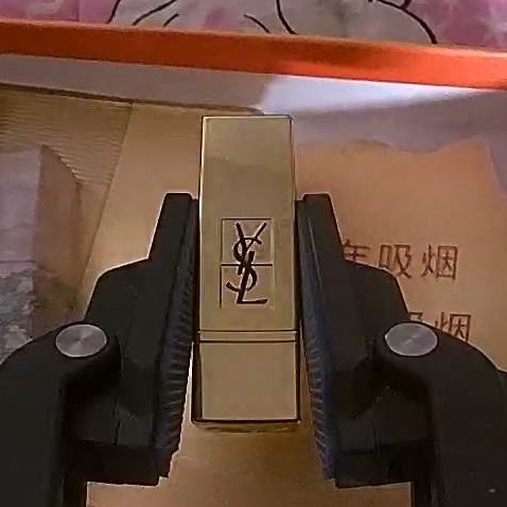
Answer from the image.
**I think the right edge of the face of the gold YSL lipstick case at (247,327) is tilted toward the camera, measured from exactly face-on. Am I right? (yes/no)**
Yes.

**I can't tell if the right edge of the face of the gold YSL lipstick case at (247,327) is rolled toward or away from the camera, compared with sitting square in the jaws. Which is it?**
Toward the camera.

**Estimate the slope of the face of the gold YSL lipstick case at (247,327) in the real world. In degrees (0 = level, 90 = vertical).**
6 degrees.

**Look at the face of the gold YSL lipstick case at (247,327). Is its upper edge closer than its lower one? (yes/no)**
No.

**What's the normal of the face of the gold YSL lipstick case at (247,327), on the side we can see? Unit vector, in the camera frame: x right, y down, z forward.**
[-0.16, -0.33, -0.93]

